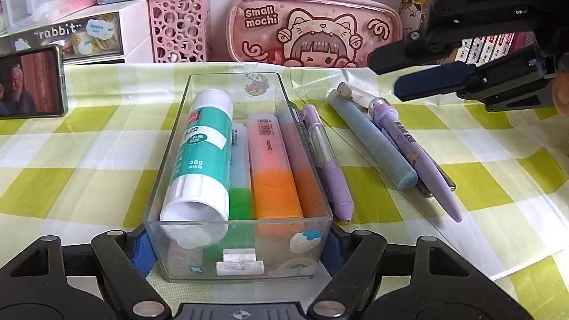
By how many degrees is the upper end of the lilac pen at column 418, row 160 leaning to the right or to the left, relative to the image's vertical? 37 degrees to the left
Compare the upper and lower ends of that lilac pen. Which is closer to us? the lower end
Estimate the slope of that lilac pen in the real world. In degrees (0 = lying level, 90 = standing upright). 0 degrees
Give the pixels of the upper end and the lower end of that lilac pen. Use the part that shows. column 371, row 101 and column 460, row 221
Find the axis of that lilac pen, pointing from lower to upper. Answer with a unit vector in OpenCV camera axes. [-0.14, -0.59, 0.79]
